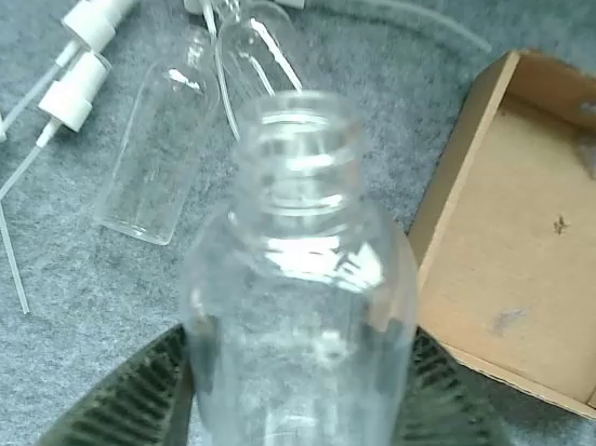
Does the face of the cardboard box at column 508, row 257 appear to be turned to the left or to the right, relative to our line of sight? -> right
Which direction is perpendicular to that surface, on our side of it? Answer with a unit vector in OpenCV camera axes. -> (0.12, 0.01, -0.99)
